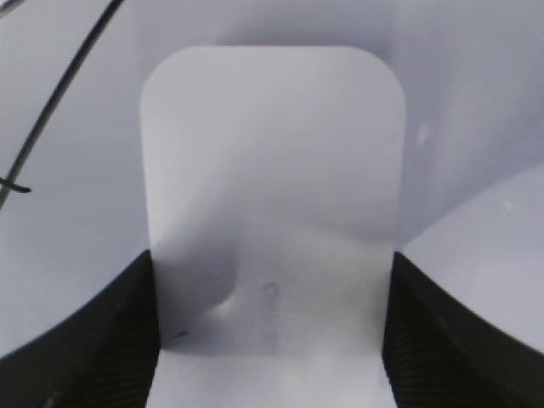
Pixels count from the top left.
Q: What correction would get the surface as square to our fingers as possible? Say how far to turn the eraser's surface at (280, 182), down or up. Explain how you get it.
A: Normal (right, down, forward): [-0.02, 0.29, -0.96]
Fingers: [-0.02, -0.45, 0.89]
Result: Turn it down by 9 deg.
